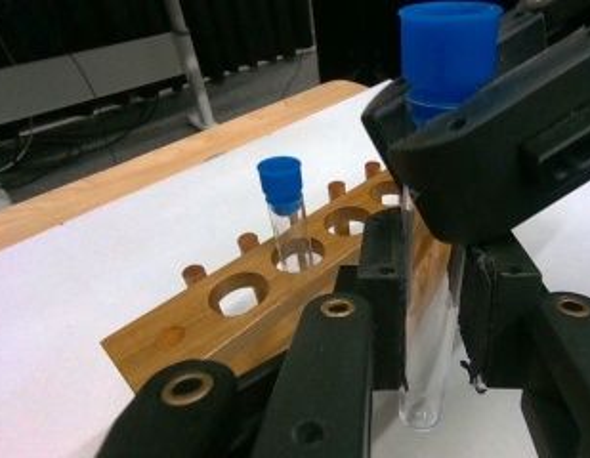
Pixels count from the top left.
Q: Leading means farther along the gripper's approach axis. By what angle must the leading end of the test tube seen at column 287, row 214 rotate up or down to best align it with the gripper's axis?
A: Turn it up by 71 degrees
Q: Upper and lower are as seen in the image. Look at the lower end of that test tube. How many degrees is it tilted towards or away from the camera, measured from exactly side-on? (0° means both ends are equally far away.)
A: Away from the camera by 34 degrees
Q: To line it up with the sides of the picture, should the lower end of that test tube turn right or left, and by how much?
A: Turn it left by 9 degrees
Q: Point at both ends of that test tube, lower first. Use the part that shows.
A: column 297, row 271 and column 278, row 156
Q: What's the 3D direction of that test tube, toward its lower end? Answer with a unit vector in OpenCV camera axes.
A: [0.12, 0.80, 0.58]
